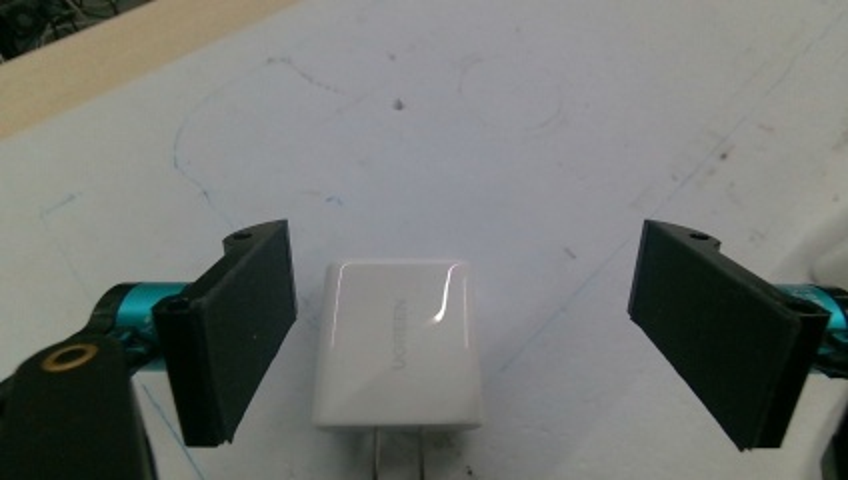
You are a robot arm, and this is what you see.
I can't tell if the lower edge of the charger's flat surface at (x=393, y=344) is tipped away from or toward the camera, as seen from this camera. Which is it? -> toward
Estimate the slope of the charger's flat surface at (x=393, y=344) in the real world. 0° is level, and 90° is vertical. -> 1 deg
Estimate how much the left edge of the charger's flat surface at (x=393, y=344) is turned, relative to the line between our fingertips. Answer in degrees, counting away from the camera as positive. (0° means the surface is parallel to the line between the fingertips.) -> -1
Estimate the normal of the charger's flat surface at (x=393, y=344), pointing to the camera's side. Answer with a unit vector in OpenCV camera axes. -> (0.02, -0.47, -0.88)
